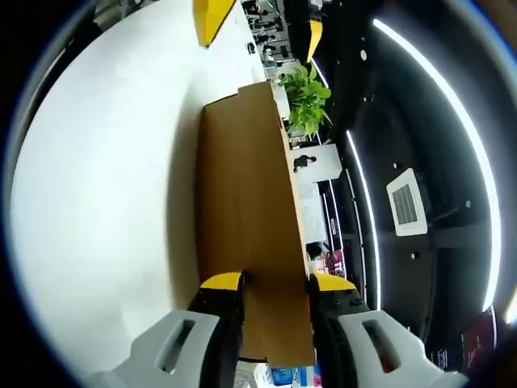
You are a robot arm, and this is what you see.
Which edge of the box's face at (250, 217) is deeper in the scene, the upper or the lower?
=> The upper edge.
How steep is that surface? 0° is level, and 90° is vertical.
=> 87 degrees.
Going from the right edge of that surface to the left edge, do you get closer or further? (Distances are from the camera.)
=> Further.
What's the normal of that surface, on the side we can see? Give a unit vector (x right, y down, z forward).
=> (-0.34, -0.26, -0.90)
